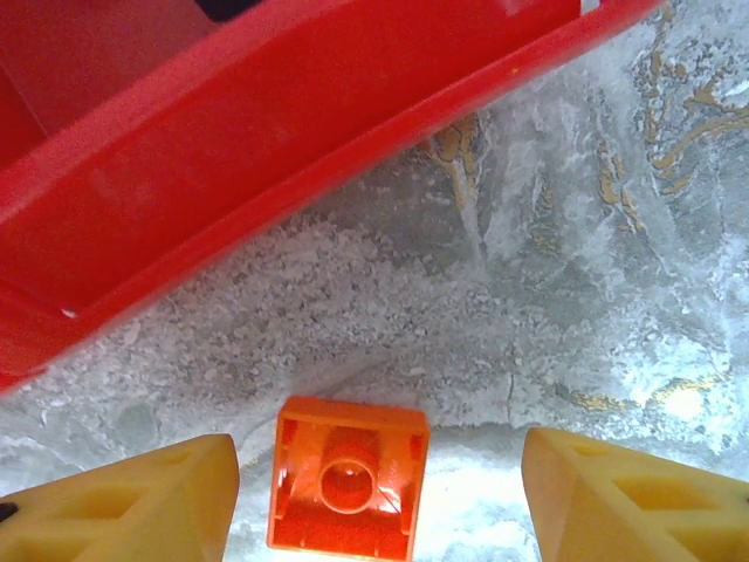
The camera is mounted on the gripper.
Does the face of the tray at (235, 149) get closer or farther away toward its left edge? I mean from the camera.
Closer.
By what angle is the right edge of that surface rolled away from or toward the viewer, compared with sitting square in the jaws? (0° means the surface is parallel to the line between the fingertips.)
24° away from the viewer.
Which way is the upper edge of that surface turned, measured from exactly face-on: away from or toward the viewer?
Toward the viewer.
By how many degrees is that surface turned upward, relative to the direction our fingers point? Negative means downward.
-31
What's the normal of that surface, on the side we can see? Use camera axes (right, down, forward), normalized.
[0.41, 0.76, -0.51]
